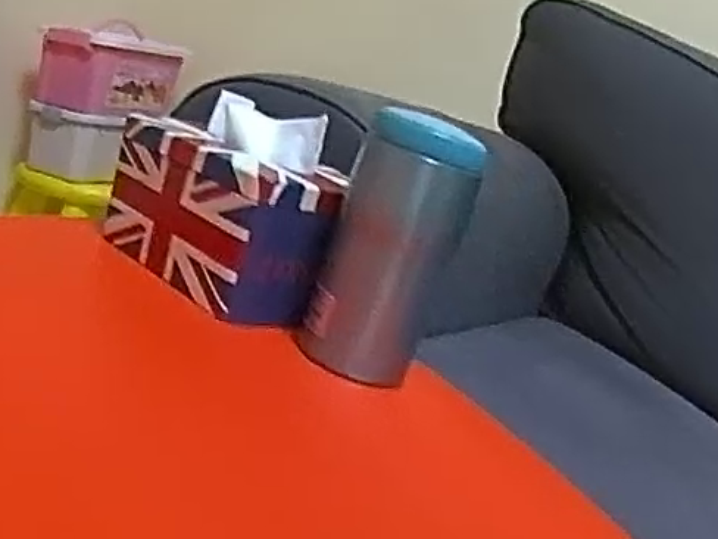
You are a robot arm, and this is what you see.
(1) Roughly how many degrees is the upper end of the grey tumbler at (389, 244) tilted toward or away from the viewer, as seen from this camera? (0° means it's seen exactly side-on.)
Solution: 10° toward
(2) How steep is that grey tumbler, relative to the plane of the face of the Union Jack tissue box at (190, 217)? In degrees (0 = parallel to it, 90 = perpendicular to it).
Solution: 3°
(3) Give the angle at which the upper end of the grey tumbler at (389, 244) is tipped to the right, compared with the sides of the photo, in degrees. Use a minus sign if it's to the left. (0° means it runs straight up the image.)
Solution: 22
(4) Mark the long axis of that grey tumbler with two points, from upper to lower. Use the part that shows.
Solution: (441, 118) and (336, 372)
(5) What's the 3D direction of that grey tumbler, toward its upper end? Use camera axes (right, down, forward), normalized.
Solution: [0.37, -0.90, -0.22]
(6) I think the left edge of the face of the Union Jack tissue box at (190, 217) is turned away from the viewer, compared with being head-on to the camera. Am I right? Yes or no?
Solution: Yes
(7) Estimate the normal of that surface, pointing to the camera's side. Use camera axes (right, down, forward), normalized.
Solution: [-0.71, -0.07, -0.70]
